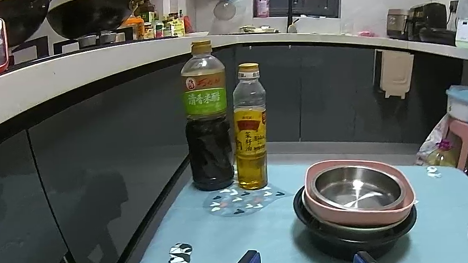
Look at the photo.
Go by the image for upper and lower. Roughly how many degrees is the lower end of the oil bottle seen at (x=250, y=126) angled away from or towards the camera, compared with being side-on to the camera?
away from the camera by 15 degrees
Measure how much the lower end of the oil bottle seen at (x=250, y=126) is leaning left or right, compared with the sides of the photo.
right by 3 degrees
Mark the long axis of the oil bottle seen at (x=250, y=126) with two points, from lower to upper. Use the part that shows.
(x=254, y=189) and (x=248, y=62)
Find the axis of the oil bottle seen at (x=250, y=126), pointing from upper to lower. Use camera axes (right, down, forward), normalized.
[0.07, 0.96, 0.26]
